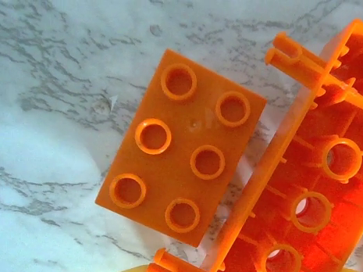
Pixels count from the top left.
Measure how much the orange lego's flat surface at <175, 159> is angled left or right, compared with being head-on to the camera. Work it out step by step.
Normal (right, down, forward): x=-0.10, y=-0.07, z=-0.99
Result: 7 deg left
